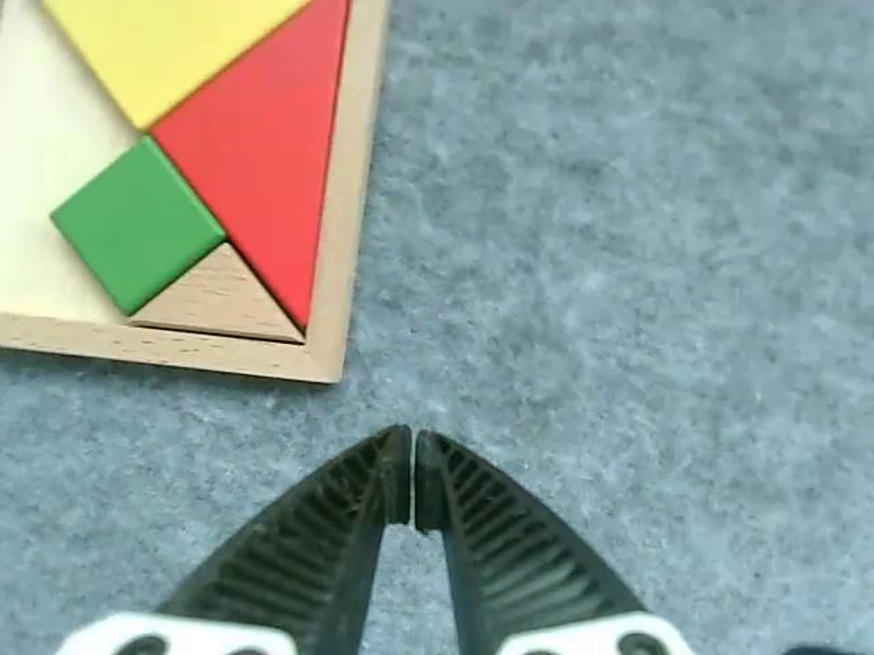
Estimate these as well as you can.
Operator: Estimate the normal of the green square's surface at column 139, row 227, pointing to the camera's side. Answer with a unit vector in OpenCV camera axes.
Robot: [-0.04, -0.04, -1.00]
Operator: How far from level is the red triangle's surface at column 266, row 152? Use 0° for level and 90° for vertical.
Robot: 1°
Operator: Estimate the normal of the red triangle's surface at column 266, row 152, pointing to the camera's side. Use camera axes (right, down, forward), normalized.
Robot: [-0.01, -0.02, -1.00]
